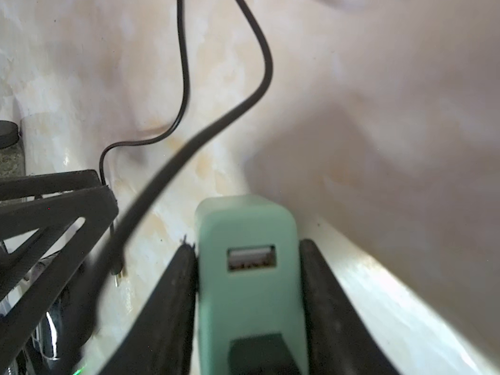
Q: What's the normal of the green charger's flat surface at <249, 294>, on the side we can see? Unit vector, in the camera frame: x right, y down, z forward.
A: x=0.06, y=0.17, z=-0.98
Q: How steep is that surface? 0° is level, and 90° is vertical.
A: 46°
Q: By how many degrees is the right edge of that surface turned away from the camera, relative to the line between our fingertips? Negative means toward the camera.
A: 3
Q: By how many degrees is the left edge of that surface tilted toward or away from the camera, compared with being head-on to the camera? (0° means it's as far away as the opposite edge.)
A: 4° toward the camera
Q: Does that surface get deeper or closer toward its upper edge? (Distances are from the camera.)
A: closer
